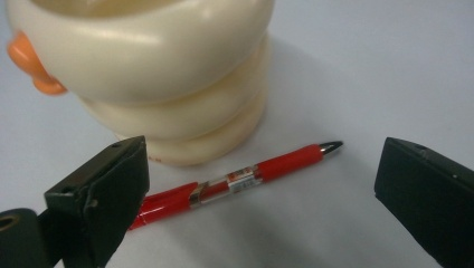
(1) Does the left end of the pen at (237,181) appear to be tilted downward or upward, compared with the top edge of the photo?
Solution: downward
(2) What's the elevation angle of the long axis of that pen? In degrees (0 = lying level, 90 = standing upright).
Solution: 0°
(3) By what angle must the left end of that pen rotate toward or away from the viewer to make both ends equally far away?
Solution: turn it 2° away from the viewer
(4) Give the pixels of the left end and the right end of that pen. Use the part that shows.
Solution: (126,218) and (343,144)
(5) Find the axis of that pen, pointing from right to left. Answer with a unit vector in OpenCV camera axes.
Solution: x=-0.95, y=0.31, z=-0.08
